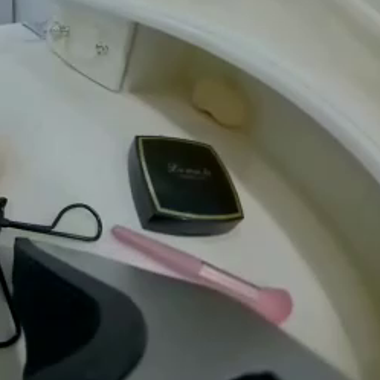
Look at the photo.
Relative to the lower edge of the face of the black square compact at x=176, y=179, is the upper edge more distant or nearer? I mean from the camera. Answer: More distant
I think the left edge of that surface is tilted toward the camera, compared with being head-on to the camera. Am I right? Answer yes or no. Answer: Yes
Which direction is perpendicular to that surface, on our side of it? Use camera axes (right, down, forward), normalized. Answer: (0.47, -0.58, -0.66)
